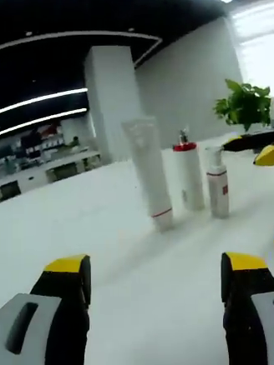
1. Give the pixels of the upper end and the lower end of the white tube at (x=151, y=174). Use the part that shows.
(x=137, y=119) and (x=165, y=229)
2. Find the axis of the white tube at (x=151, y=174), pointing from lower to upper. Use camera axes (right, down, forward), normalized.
x=-0.26, y=-0.93, z=-0.24
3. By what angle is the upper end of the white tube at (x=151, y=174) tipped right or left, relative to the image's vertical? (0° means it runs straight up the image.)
14 degrees left.
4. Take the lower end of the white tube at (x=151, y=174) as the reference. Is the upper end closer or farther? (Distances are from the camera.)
Closer.
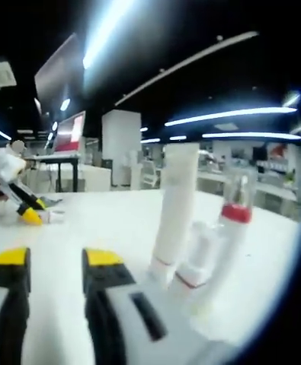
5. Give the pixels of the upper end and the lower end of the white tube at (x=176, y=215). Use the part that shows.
(x=179, y=143) and (x=156, y=284)
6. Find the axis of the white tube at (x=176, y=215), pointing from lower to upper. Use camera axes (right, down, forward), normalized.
x=0.04, y=-0.99, z=-0.13
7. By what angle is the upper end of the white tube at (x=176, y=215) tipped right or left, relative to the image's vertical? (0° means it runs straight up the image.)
9 degrees right.
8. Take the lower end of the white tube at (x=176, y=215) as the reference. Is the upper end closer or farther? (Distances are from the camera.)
Closer.
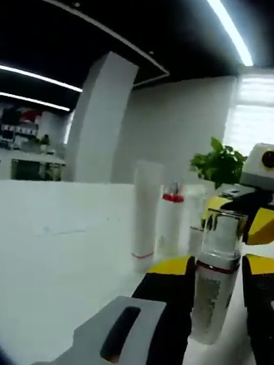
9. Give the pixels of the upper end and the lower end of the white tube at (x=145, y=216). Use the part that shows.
(x=152, y=162) and (x=141, y=271)
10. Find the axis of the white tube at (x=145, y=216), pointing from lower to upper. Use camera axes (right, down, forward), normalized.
x=0.15, y=-0.99, z=-0.08
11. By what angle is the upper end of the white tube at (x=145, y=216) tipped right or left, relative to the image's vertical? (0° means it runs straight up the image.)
6 degrees right.
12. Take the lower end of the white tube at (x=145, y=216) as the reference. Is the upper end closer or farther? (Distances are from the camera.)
Closer.
